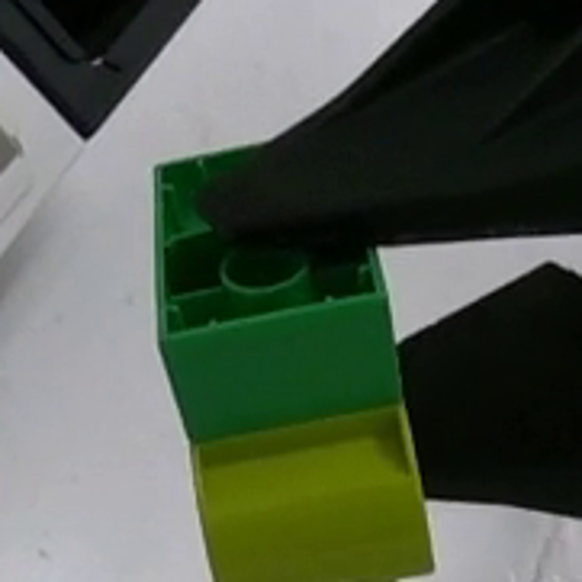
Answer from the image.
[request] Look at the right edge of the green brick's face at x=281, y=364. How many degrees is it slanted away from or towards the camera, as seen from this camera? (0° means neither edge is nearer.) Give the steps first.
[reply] Normal (right, down, forward): x=0.11, y=0.56, z=-0.82
Result: 7° away.
